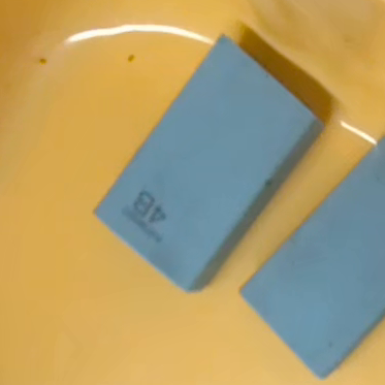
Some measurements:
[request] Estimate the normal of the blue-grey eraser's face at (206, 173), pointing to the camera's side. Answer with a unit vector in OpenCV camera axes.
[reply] (-0.39, -0.08, -0.92)
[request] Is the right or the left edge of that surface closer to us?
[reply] right
